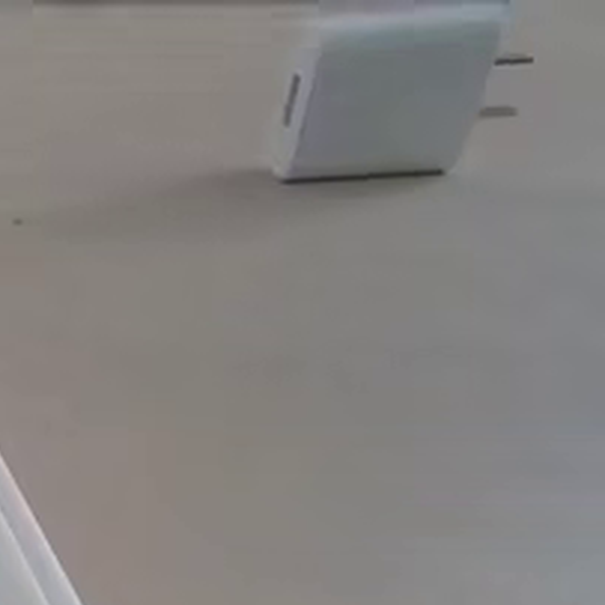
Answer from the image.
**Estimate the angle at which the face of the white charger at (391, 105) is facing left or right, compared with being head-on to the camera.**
26 degrees right

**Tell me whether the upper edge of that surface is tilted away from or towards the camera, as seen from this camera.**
towards

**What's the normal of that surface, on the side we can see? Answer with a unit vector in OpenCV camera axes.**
x=0.38, y=0.36, z=-0.85

